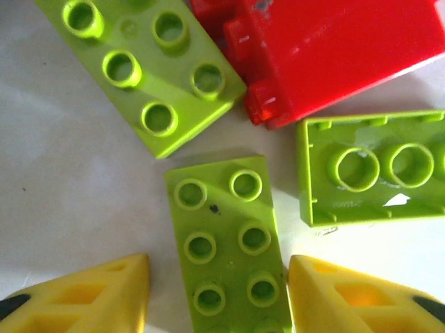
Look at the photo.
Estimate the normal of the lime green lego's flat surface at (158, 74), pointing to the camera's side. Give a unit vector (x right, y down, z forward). (-0.02, 0.10, -1.00)
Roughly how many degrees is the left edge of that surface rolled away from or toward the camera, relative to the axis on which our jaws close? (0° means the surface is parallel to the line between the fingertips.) away from the camera by 2 degrees
